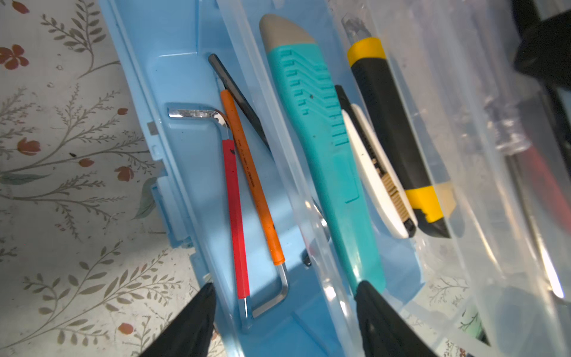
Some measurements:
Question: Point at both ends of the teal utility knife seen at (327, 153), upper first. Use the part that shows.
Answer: (280, 6) and (372, 294)

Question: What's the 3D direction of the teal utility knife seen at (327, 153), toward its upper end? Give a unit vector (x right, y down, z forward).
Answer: (-0.33, -0.94, -0.01)

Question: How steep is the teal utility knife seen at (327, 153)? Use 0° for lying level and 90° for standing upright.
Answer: 1 deg.

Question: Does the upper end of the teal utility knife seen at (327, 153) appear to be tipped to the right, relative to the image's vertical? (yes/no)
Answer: No.

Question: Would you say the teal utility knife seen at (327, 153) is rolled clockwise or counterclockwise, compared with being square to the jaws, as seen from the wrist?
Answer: CCW.

